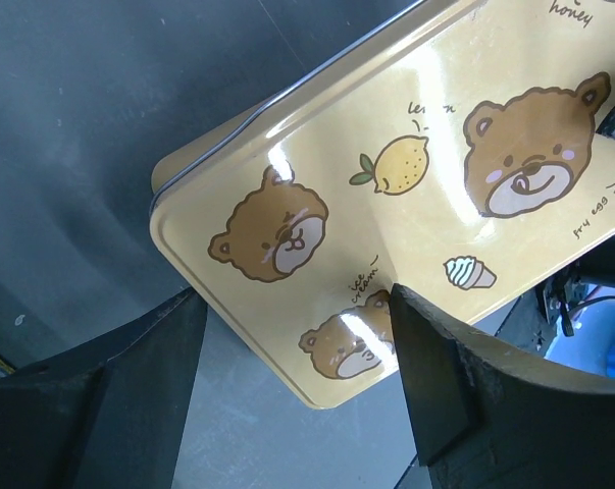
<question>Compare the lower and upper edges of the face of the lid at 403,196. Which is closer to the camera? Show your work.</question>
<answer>Normal (right, down, forward): [0.23, 0.43, -0.88]
Result: Upper.</answer>
